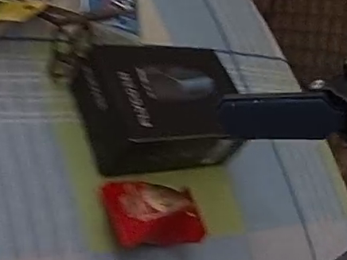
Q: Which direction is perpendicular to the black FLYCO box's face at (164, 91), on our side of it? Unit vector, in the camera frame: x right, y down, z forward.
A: [0.52, -0.56, -0.65]
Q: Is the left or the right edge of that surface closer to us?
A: Left.
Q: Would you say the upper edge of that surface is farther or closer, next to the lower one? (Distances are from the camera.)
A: Farther.
